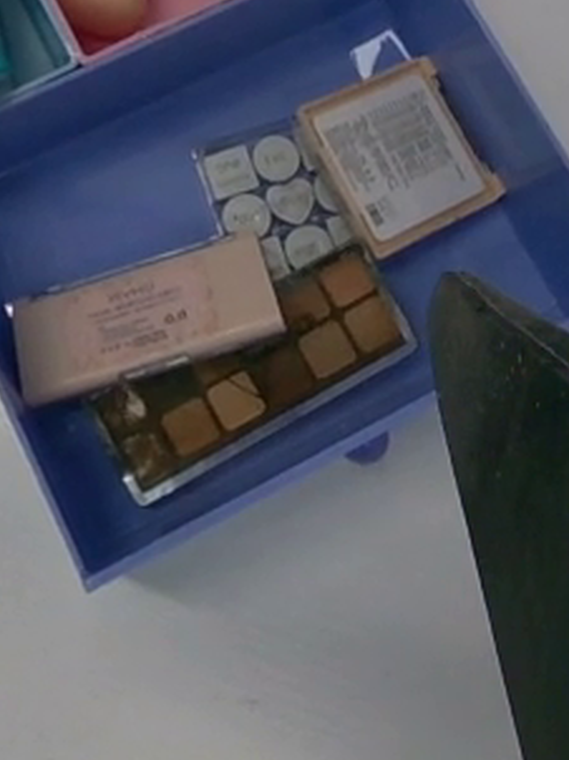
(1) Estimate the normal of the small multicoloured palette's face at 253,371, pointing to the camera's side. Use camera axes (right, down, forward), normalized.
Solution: x=0.09, y=0.10, z=-0.99
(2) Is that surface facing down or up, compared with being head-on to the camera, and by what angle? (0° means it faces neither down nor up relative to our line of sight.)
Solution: down by 5°
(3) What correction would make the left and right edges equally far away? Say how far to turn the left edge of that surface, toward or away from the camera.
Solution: turn it away from the camera by 3°
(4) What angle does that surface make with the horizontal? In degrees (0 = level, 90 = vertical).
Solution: 9°
